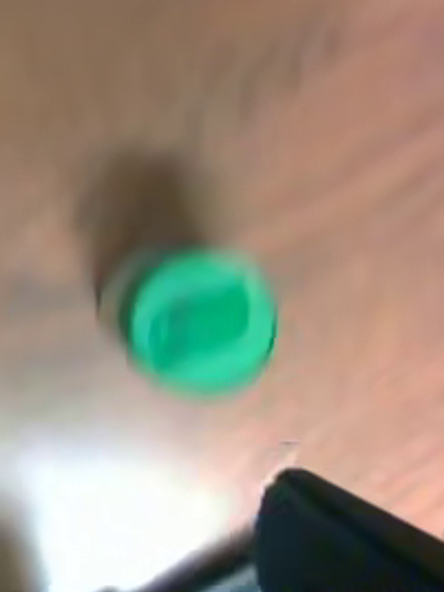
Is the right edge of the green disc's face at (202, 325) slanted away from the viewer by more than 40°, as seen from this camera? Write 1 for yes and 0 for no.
0
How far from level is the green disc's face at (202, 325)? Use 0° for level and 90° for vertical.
3°
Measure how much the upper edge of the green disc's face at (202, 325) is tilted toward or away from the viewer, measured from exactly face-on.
toward the viewer by 5°
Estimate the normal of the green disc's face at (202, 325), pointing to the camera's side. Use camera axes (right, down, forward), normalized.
(0.31, 0.05, -0.95)
